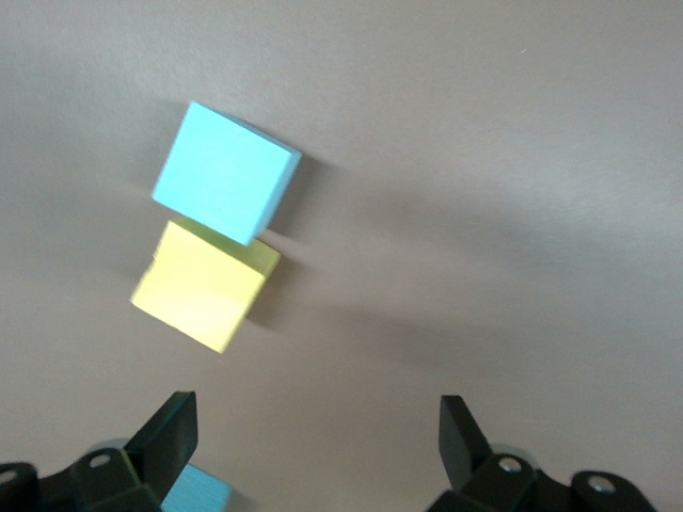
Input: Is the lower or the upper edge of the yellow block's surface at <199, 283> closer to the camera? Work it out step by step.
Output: Normal (right, down, forward): (-0.01, 0.23, -0.97)
Result: upper
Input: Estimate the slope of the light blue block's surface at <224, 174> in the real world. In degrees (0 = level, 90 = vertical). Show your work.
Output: Normal (right, down, forward): (0.00, 0.25, -0.97)
Up: (-0.01, 0.25, -0.97)
Result: 1°
